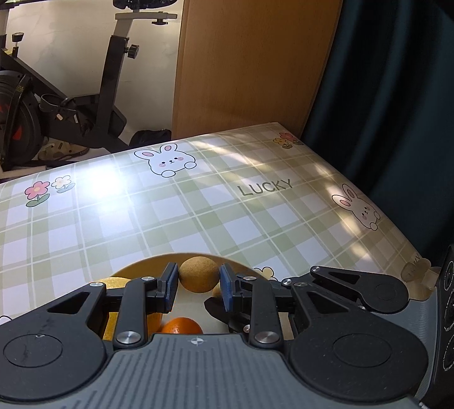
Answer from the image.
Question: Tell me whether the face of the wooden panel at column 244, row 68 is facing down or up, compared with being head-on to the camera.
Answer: Down

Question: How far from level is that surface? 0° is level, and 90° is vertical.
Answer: 89°

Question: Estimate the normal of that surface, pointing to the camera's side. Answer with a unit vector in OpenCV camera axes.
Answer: [0.06, 0.73, -0.69]

